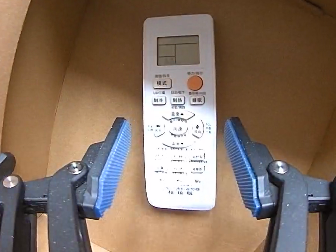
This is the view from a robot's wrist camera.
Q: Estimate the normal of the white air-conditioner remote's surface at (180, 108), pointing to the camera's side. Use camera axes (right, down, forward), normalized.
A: (-0.22, 0.15, -0.96)
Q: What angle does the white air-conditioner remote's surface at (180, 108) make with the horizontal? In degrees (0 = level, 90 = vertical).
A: 8°
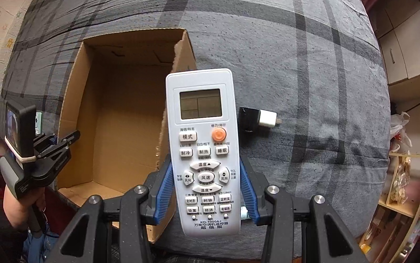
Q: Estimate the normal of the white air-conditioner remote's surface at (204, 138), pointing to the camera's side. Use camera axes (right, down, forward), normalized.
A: (-0.05, 0.06, -1.00)
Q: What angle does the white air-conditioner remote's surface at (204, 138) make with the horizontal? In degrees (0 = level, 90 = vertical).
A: 4°
